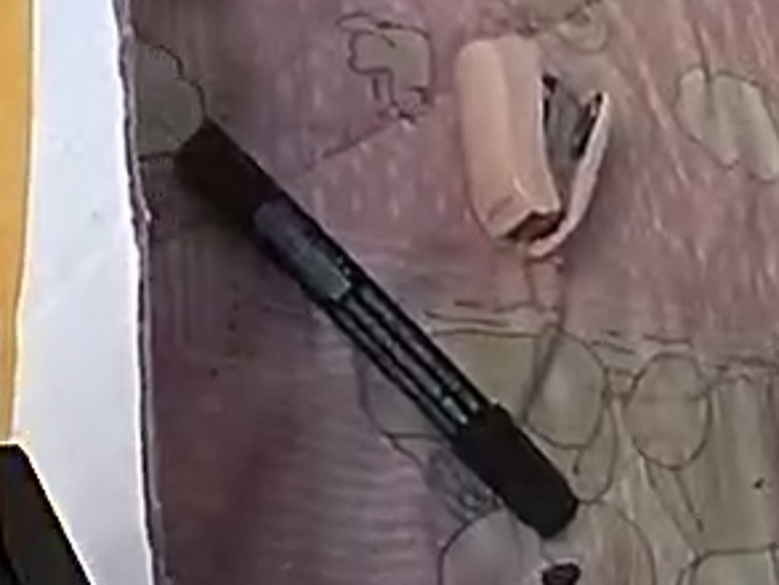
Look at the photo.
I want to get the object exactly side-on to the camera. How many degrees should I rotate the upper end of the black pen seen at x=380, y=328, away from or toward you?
turn it away from me by 9°

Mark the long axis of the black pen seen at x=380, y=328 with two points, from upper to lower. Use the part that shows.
x=185, y=134 and x=569, y=526

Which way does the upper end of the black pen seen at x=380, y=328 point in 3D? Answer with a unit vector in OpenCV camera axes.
(-0.71, -0.69, -0.15)

